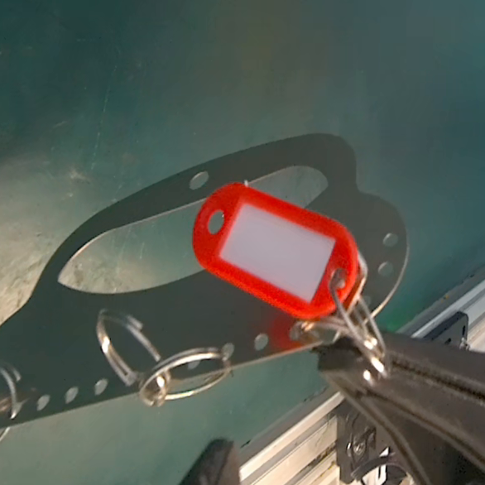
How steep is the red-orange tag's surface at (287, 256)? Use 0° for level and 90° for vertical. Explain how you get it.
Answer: Normal (right, down, forward): (-0.38, -0.08, -0.92)
Up: (0.64, 0.29, -0.71)
Result: 67°
